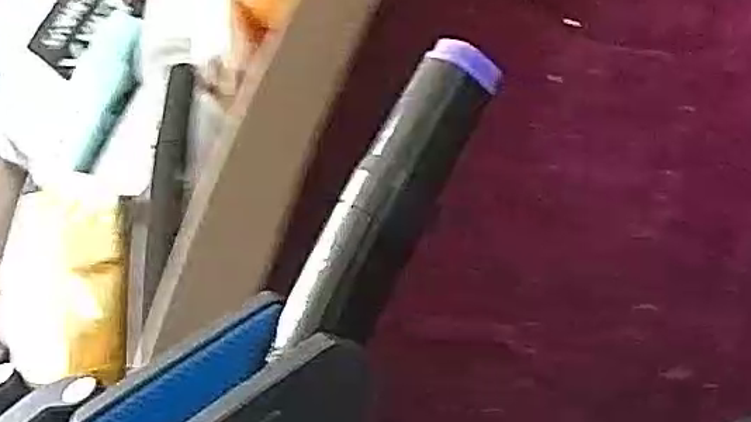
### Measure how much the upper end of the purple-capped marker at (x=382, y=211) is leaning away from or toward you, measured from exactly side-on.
0 deg

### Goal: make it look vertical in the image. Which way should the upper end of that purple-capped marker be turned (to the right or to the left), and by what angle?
turn it left by 30 deg

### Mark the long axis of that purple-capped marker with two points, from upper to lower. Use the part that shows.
(x=481, y=52) and (x=295, y=376)

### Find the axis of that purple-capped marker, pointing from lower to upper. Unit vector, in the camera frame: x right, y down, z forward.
[0.53, -0.85, -0.01]

